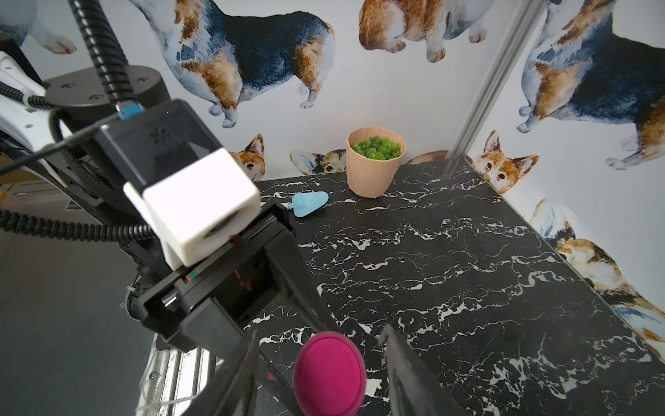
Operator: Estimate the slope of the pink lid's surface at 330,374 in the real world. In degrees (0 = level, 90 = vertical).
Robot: 7°
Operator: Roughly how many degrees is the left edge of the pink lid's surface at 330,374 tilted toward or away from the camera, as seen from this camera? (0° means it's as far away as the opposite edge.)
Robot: away by 1°
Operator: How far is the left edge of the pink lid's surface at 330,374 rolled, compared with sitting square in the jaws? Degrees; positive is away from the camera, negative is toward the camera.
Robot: 3
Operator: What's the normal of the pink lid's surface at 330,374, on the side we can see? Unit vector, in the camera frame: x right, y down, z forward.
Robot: (-0.01, -0.60, -0.80)
